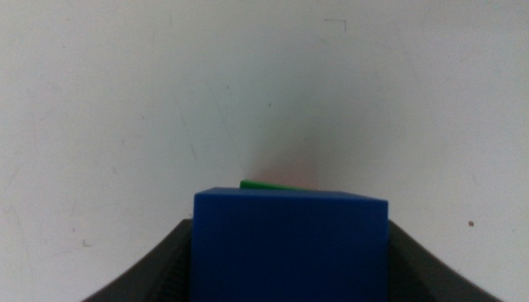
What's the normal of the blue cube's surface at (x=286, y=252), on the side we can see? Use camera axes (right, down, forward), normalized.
x=0.05, y=-0.10, z=-0.99
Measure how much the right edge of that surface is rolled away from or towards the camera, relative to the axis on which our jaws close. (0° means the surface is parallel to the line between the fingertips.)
away by 2°
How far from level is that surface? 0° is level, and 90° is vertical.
2°
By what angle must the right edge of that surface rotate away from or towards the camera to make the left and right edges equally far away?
turn it towards the camera by 6°
